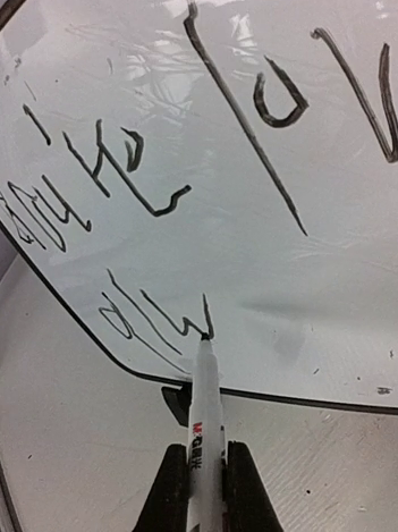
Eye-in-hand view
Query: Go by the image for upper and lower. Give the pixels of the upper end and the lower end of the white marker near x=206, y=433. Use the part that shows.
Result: x=205, y=336 and x=207, y=531
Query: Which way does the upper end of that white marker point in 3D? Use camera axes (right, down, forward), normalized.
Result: x=0.01, y=-0.36, z=0.93
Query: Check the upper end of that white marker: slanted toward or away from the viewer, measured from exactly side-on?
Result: Away from the viewer
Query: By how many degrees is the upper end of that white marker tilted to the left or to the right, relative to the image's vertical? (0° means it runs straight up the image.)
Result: 1° to the left
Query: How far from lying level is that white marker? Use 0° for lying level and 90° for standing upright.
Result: 28°
